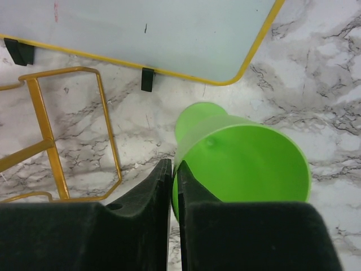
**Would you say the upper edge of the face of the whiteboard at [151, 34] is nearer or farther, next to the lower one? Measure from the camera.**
Nearer

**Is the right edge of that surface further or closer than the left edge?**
Closer

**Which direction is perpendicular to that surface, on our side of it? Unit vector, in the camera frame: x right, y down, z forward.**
(-0.17, 0.88, -0.44)

